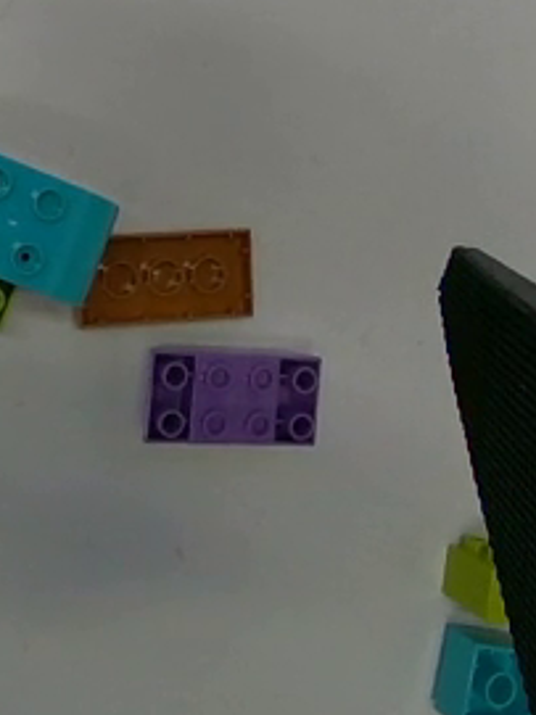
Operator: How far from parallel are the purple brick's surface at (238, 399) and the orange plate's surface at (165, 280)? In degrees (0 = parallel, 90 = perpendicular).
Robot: 2°.
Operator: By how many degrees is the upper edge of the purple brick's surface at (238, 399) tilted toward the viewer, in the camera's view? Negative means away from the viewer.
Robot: 8
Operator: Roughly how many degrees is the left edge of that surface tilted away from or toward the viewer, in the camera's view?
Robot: Toward the viewer by 20°.
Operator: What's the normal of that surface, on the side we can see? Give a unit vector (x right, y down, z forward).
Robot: x=0.37, y=0.09, z=-0.93
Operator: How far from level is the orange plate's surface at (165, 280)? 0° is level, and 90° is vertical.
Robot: 2°.
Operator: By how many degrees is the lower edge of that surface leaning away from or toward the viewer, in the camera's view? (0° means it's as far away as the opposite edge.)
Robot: Away from the viewer by 3°.
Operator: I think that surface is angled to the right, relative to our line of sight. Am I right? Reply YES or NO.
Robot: YES
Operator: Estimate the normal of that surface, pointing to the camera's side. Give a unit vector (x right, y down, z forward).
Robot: x=0.34, y=0.11, z=-0.93
